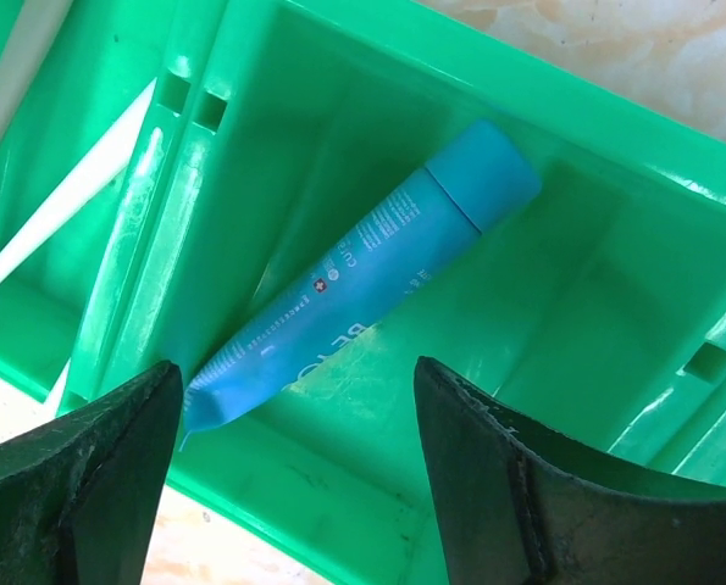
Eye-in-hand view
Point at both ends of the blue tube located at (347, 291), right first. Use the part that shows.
(517, 150) and (184, 427)
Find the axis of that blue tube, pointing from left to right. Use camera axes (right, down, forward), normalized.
(0.75, -0.62, -0.25)
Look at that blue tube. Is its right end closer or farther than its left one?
closer
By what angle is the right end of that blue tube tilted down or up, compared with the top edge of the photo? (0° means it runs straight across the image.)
up by 40 deg
